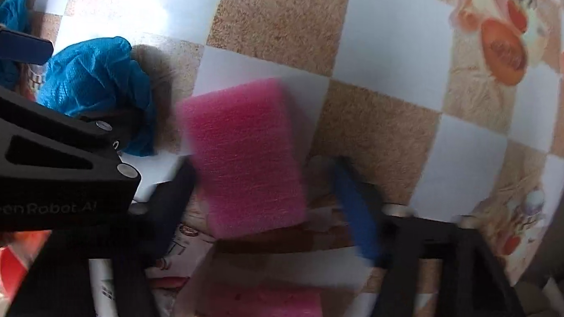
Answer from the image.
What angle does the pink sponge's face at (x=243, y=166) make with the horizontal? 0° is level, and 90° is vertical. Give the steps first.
Normal (right, down, forward): (0.05, 0.24, -0.97)
Up: (-0.06, 0.27, -0.96)
Result: 6°
